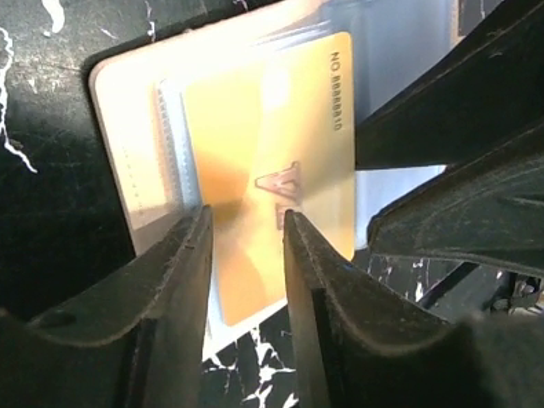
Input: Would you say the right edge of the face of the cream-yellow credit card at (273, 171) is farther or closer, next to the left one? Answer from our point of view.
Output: Farther.
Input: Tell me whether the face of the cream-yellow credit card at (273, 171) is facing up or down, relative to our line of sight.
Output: Down.
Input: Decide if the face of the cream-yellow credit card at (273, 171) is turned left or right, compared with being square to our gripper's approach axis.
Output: Right.
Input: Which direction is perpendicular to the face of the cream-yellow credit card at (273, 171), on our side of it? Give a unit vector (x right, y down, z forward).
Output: x=0.56, y=0.39, z=-0.73
